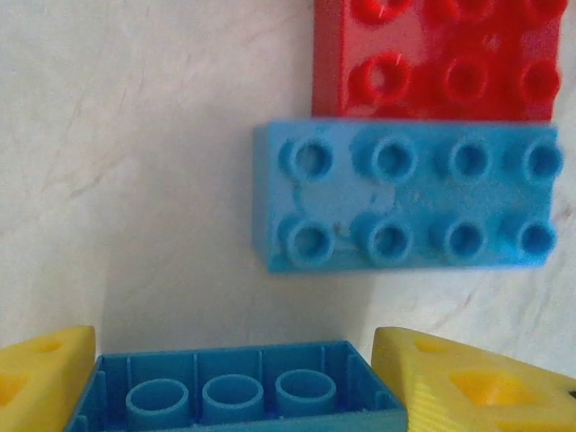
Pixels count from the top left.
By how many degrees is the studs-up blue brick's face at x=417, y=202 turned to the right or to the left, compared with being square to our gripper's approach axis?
To the right by 5°
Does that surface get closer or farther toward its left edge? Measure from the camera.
Closer
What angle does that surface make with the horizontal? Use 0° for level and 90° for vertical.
1°
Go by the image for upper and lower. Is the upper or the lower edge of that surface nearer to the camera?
The upper edge
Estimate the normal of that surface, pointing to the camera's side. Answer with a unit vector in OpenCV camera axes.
(0.22, 0.16, -0.96)
